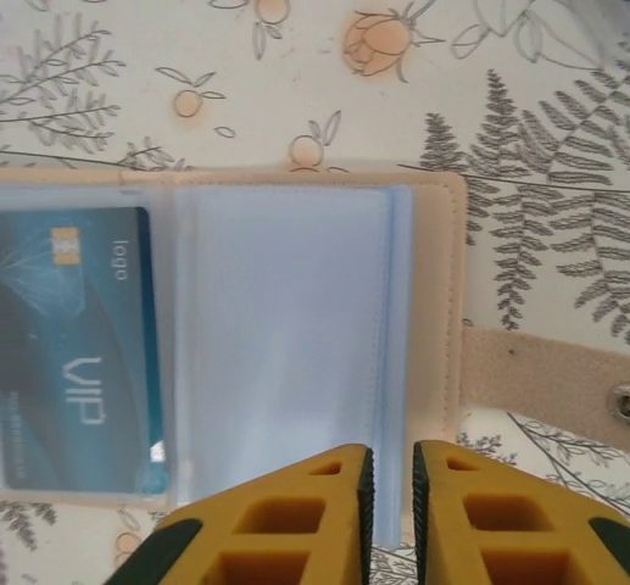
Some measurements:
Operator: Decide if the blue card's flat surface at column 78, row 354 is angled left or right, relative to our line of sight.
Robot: left
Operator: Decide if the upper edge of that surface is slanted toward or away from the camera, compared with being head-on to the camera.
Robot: toward the camera
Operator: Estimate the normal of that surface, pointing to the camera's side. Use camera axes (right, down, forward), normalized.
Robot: [-0.27, 0.15, -0.95]
